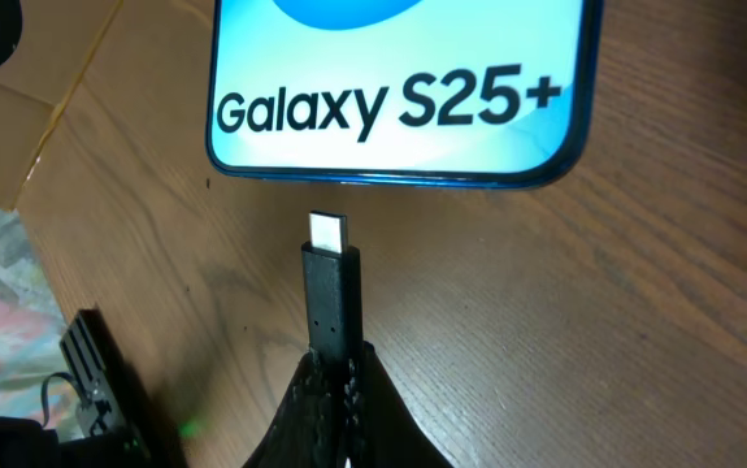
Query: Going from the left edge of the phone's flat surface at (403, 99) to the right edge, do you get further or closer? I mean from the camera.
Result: closer
